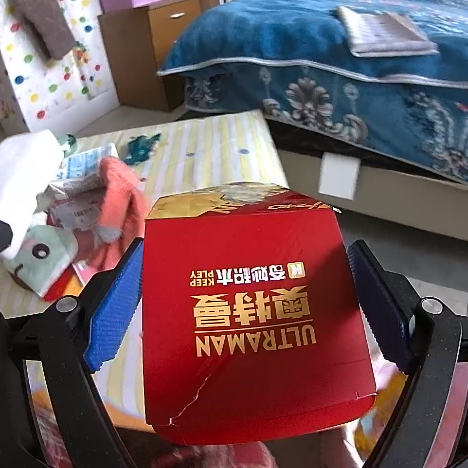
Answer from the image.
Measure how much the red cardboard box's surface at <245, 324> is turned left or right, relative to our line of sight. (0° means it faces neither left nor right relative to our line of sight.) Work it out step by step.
Normal (right, down, forward): x=0.00, y=-0.52, z=-0.85
Result: 2 degrees right

